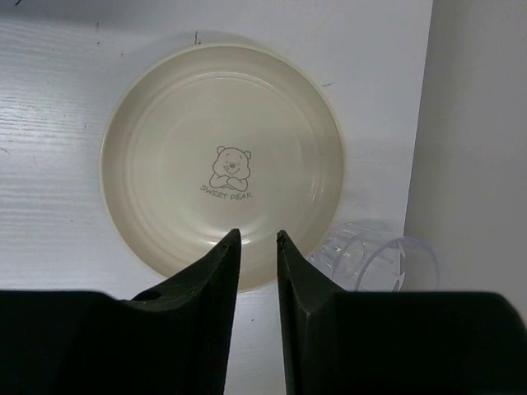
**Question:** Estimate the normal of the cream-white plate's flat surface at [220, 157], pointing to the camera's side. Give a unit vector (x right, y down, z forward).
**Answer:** x=0.32, y=0.16, z=-0.93

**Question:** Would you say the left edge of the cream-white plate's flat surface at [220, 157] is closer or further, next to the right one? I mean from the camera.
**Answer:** closer

